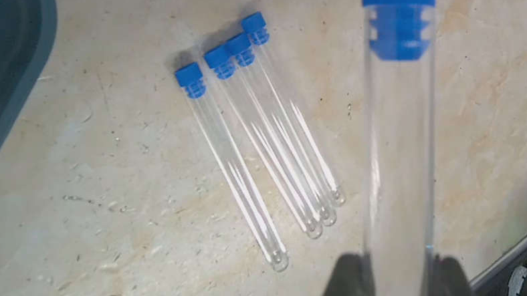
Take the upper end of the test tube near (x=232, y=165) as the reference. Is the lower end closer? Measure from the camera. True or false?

false

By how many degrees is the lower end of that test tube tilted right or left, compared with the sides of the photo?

right by 26°

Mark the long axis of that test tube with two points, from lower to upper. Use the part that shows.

(x=284, y=269) and (x=183, y=66)

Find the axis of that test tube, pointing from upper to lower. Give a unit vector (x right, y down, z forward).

(0.44, 0.82, 0.36)

